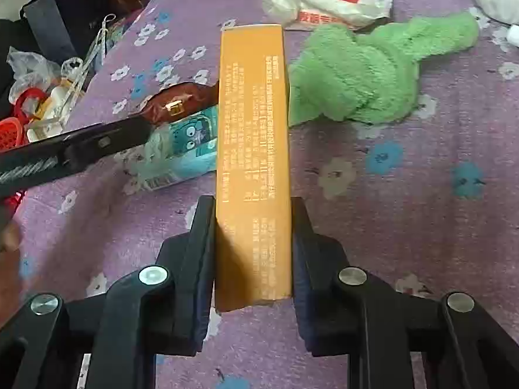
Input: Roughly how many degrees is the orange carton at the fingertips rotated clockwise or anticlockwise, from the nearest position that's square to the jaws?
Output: 1° clockwise
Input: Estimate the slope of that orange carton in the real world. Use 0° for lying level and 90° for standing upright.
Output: 16°
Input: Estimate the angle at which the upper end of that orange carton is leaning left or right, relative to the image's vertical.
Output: 0°
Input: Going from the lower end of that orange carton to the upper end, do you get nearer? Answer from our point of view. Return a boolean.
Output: false
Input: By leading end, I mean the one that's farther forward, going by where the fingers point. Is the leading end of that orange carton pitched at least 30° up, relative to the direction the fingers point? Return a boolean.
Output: true
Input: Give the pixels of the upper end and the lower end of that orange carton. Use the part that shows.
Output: (253,25) and (251,312)
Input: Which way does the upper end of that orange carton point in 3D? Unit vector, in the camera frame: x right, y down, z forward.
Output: [0.00, -0.97, 0.22]
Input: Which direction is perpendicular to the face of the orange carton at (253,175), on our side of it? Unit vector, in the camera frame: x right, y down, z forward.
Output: [-0.12, -0.22, -0.97]
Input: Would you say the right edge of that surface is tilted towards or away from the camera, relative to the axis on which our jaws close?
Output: towards the camera
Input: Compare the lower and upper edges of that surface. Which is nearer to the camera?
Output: the lower edge
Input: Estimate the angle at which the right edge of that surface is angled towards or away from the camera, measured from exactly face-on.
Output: 8° towards the camera
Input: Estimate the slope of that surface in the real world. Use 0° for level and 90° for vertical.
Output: 24°
